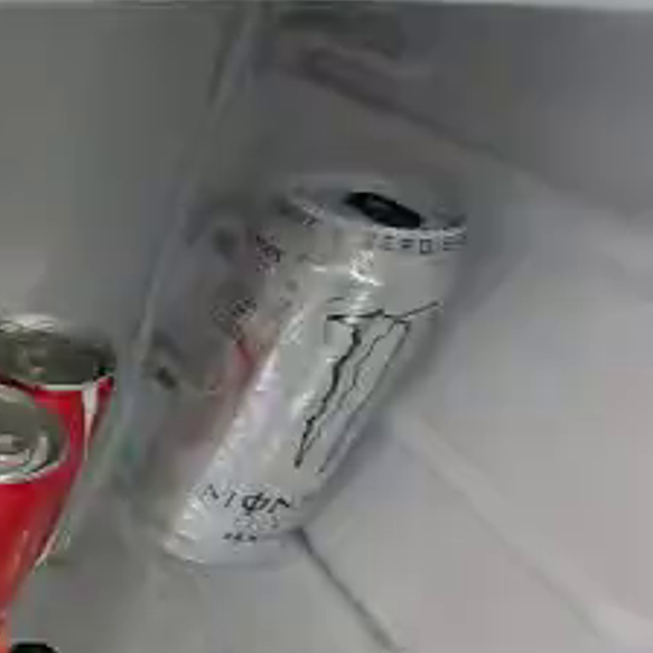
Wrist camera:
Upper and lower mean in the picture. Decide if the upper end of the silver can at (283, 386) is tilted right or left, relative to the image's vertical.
Right

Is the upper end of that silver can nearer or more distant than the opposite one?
Nearer

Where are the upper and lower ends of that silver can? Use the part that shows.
(396, 182) and (185, 557)

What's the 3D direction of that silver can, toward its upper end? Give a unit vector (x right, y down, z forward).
(0.36, -0.86, -0.36)

